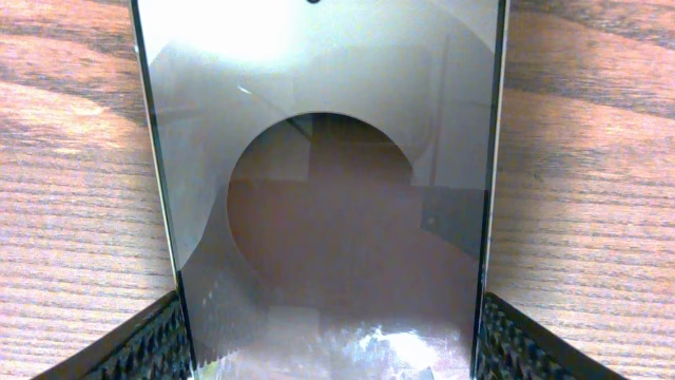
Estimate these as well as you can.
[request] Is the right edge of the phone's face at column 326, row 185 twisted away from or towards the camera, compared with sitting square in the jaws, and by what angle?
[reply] 0 degrees
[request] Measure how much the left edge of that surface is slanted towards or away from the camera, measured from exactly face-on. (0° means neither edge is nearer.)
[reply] away by 2 degrees
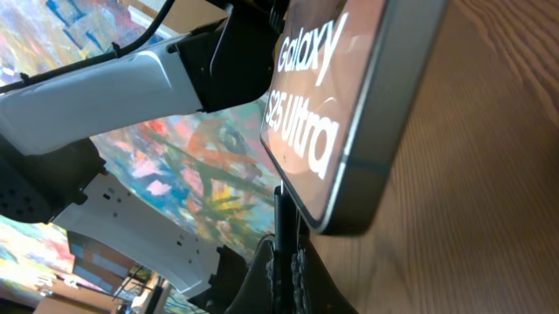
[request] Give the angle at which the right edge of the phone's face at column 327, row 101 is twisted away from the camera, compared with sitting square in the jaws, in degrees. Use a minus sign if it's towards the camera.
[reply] -72
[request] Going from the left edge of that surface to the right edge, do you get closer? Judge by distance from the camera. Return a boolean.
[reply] true
